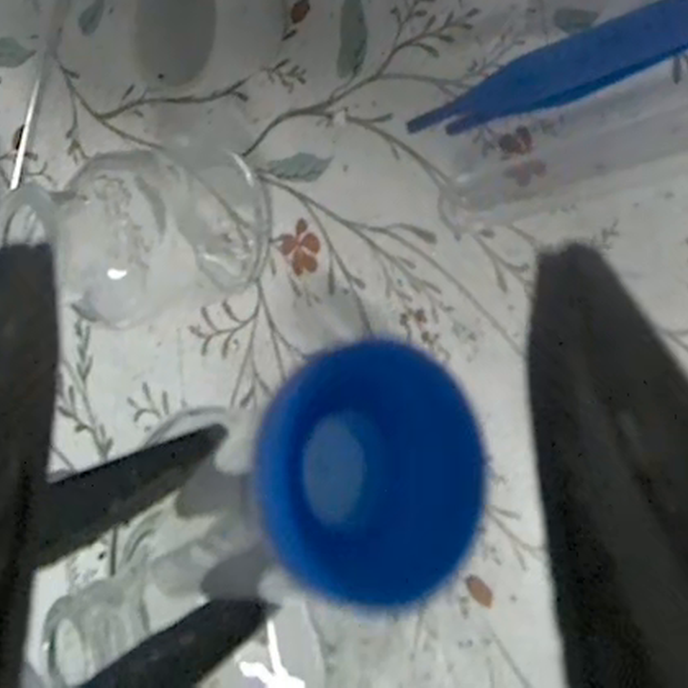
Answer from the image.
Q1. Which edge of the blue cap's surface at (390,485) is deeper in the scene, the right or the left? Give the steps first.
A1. Normal (right, down, forward): (-0.24, -0.09, -0.97)
Result: the left edge

